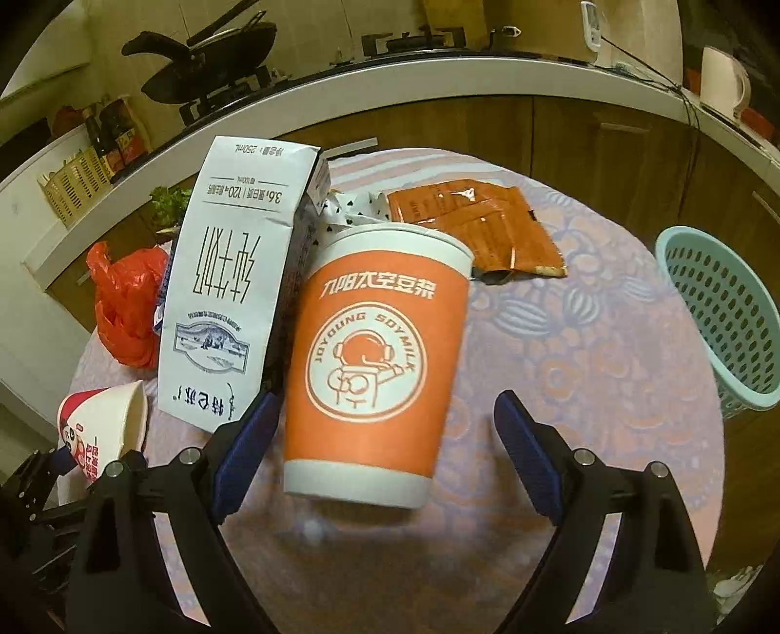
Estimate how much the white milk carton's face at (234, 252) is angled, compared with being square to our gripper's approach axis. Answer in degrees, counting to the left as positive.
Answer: -4
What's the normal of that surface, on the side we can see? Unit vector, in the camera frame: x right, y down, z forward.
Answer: x=0.07, y=0.09, z=-0.99
